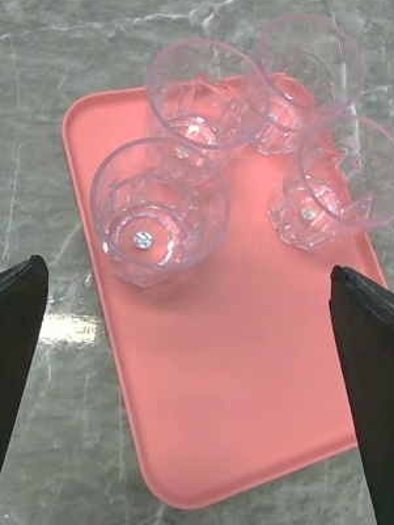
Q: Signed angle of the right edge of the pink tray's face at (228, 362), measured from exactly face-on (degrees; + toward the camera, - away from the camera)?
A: -16
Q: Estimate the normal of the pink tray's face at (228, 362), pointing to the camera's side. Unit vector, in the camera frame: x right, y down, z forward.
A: (0.22, -0.24, -0.95)
